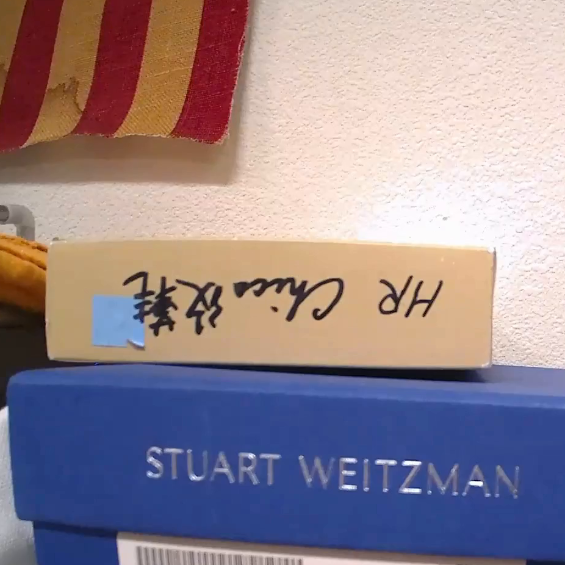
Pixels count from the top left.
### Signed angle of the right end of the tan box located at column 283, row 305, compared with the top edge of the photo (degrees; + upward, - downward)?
0

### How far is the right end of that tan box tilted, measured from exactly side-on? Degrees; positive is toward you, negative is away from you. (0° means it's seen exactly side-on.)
18

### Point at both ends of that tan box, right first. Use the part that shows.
column 493, row 311 and column 45, row 308

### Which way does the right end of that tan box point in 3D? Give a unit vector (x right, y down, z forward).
(0.96, -0.01, -0.28)

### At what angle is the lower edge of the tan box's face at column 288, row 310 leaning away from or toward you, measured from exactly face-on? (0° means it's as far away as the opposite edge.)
0 degrees

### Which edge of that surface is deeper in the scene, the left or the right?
The left edge

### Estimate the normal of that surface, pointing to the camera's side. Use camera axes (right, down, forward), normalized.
(-0.27, -0.04, -0.96)

